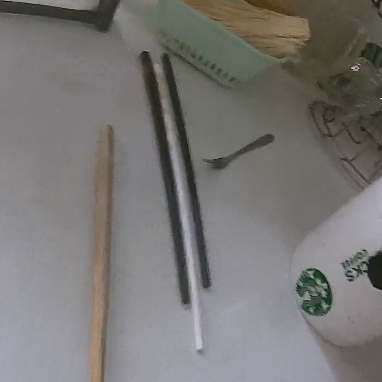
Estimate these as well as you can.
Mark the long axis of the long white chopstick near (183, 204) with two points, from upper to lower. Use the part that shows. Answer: (156, 59) and (200, 352)
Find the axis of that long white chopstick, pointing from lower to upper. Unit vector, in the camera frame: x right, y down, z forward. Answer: [-0.12, -0.78, 0.62]
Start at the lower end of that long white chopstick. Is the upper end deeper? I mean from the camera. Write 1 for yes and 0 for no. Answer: 1
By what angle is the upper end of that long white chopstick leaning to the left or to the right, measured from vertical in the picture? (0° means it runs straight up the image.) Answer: 9 deg left
